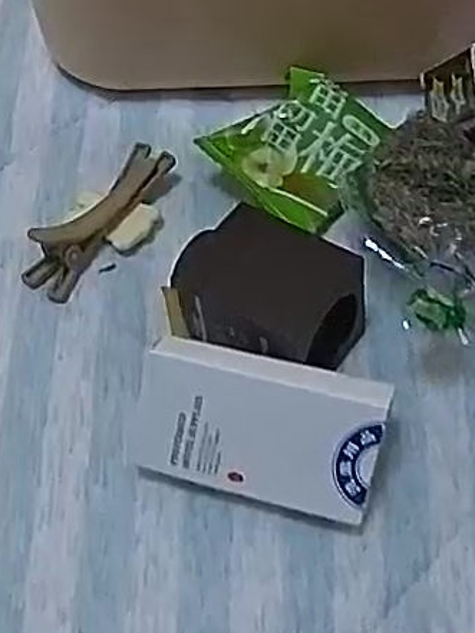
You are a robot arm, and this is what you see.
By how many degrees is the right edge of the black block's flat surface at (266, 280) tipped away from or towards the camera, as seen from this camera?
7 deg towards.
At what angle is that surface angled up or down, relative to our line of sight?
38 deg up.
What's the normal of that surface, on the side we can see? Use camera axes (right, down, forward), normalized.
(-0.12, -0.59, -0.80)
